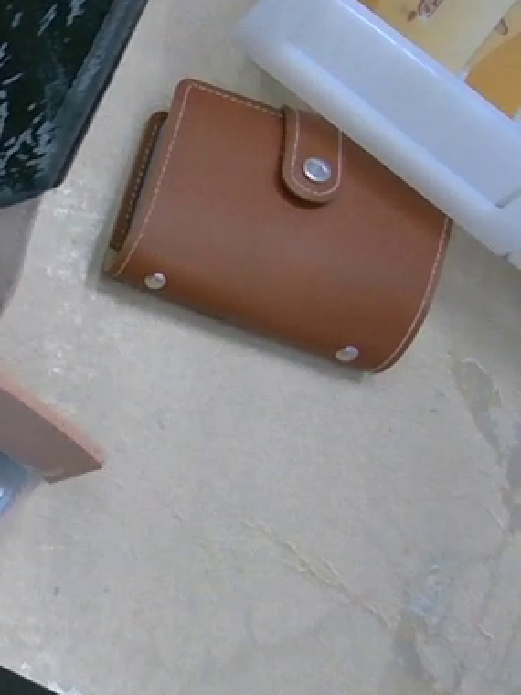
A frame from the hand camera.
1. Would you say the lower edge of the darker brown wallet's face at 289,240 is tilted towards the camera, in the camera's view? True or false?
true
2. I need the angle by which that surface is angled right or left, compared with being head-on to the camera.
33 degrees right
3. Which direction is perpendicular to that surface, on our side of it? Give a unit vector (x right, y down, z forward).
(0.51, -0.19, -0.84)
